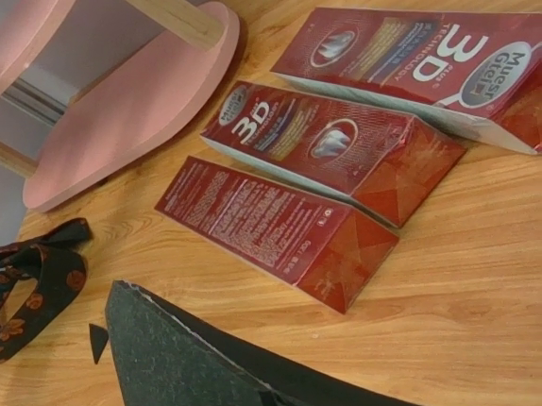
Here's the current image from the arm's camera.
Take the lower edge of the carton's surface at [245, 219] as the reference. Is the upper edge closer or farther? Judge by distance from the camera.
Farther
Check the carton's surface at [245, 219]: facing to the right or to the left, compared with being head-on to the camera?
Left
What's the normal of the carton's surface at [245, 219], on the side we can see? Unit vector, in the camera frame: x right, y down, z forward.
x=-0.66, y=-0.48, z=-0.57
